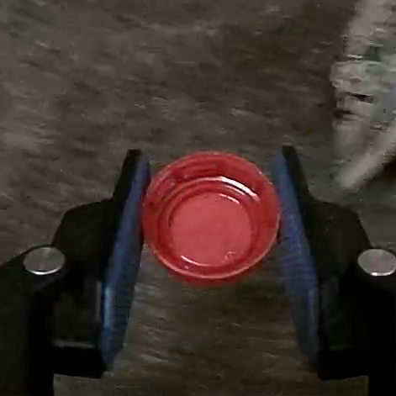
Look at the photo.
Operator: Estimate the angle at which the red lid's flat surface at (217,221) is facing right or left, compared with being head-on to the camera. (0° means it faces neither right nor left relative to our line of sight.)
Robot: 0 degrees
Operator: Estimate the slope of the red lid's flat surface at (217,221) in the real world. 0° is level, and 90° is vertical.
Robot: 20 degrees
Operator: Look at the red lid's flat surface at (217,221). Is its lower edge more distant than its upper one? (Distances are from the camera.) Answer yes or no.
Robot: no
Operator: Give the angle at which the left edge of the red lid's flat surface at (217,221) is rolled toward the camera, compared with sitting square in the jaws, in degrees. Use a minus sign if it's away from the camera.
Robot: -1
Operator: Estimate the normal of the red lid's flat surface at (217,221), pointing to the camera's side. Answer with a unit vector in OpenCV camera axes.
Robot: [-0.03, -0.25, -0.97]
